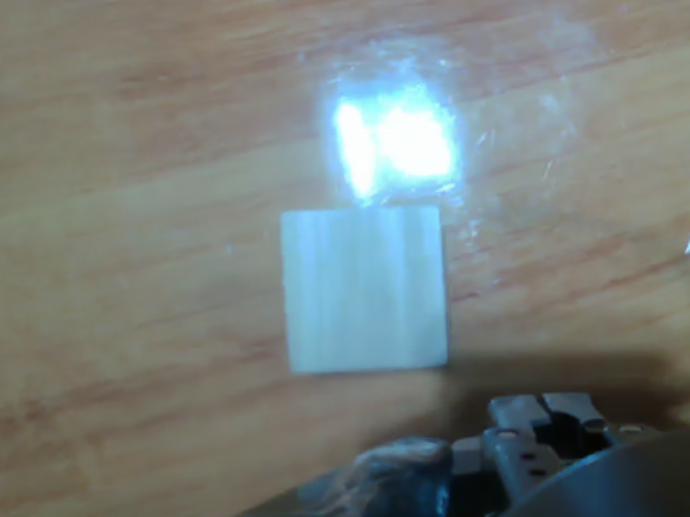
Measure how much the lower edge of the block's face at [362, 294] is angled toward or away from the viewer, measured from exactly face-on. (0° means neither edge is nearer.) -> away from the viewer by 4°
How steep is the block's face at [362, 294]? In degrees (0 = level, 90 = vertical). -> 0°
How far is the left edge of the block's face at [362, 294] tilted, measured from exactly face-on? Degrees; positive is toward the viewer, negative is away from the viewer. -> -5
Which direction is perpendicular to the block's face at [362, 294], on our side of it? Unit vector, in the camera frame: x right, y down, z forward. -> (-0.10, 0.02, -0.99)
